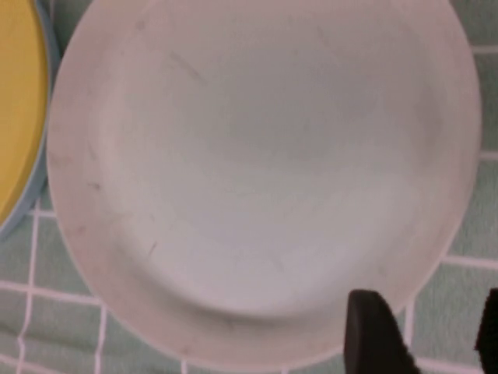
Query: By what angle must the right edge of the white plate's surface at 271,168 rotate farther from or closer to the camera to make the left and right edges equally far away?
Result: Turn it 15° farther from the camera.
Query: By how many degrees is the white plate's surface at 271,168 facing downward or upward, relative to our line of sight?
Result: 8° up.
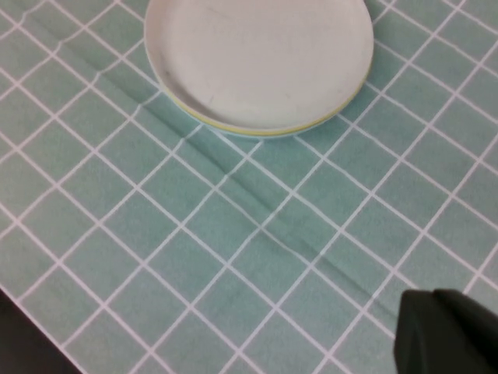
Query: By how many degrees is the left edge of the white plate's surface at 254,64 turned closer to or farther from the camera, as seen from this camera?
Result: 2° closer.
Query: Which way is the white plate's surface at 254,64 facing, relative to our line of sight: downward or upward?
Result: Up.
